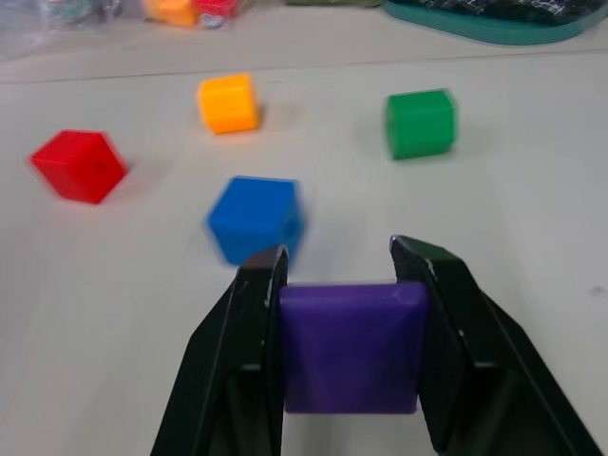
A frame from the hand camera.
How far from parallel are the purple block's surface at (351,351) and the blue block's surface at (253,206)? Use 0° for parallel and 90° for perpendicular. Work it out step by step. Normal (right, down, forward): (-0.03, 0.36, -0.93)
Other normal: (-0.07, -0.59, -0.80)
Result: 58 degrees.
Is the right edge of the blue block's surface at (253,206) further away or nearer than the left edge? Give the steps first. Normal (right, down, forward): (-0.07, -0.59, -0.80)
Result: Nearer.
